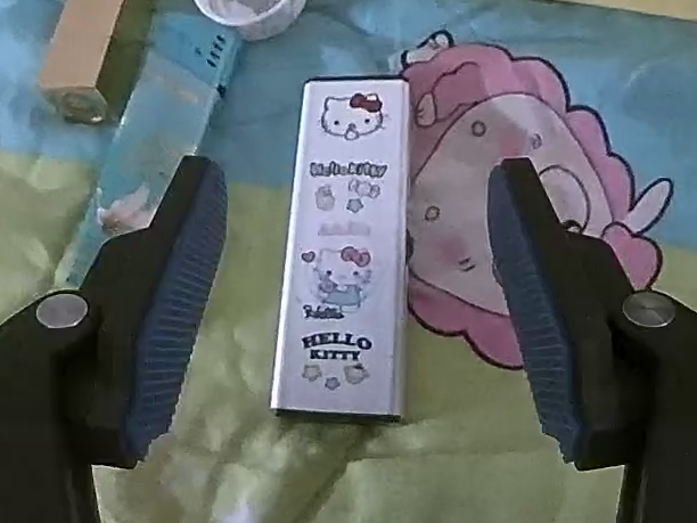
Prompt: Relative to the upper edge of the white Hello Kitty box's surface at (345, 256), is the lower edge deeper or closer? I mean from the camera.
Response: closer

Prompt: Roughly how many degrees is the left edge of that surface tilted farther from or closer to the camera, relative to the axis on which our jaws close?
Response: 8° farther

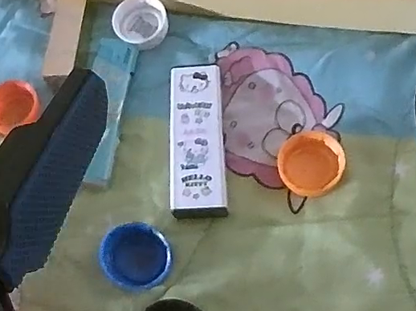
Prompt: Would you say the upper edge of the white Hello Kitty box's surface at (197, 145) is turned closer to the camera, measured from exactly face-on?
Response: no

